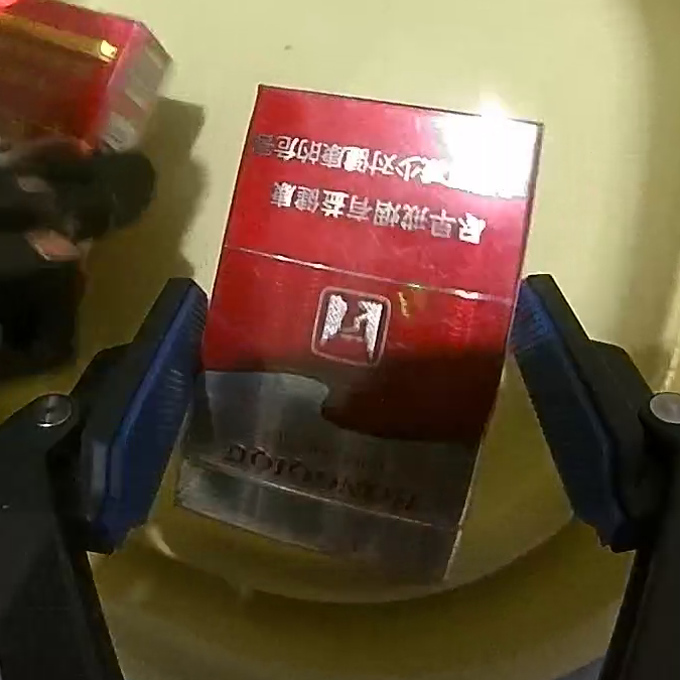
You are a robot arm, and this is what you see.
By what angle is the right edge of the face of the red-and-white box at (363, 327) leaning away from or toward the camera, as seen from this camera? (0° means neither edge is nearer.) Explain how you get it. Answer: Normal (right, down, forward): x=-0.14, y=0.17, z=-0.98
Result: 6 degrees toward the camera.
